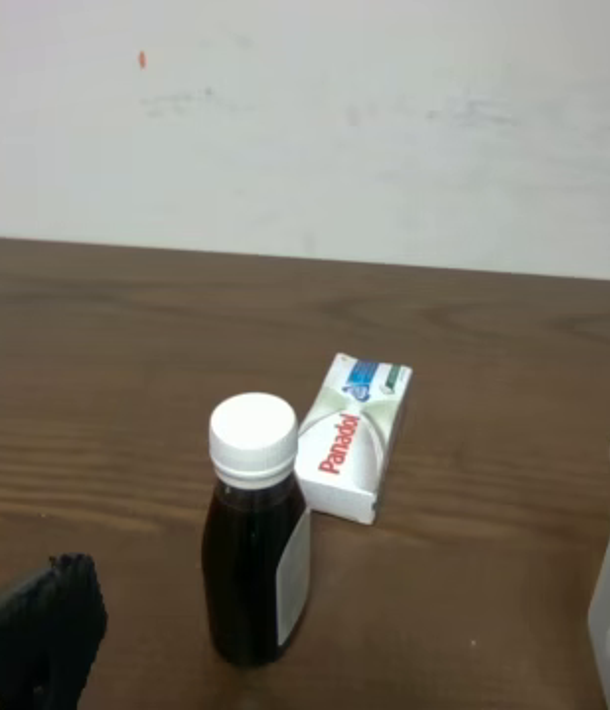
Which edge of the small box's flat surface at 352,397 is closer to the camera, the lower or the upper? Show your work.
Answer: Normal (right, down, forward): (0.07, -0.84, -0.54)
Result: Lower
